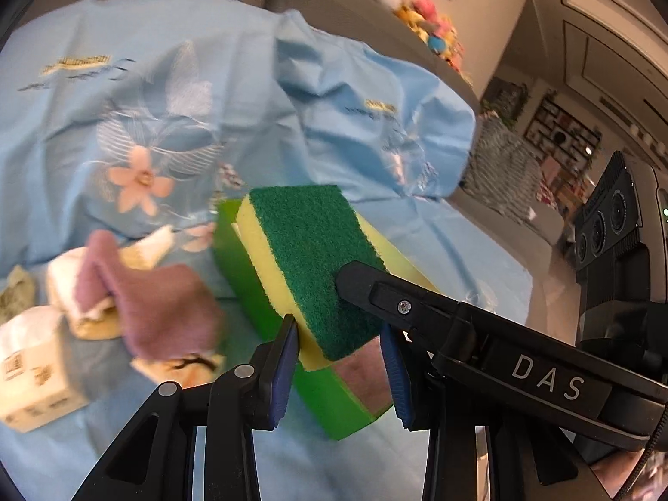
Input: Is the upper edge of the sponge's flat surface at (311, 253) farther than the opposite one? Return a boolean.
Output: true
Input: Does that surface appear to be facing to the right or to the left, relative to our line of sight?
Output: to the right
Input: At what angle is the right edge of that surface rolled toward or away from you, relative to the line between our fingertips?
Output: 31 degrees away from me
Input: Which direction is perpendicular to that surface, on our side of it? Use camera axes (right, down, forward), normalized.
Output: (0.50, -0.47, -0.73)
